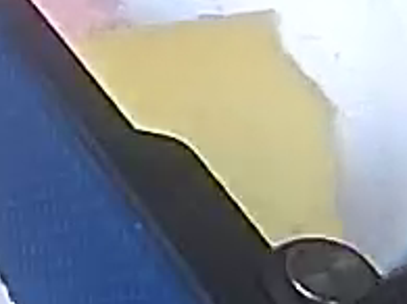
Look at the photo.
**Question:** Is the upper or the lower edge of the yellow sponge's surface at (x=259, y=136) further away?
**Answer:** Upper

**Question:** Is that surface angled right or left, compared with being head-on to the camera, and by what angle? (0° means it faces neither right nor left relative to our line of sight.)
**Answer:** Right by 43 deg

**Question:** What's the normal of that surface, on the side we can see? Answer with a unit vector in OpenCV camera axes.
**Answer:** x=0.63, y=-0.25, z=-0.74

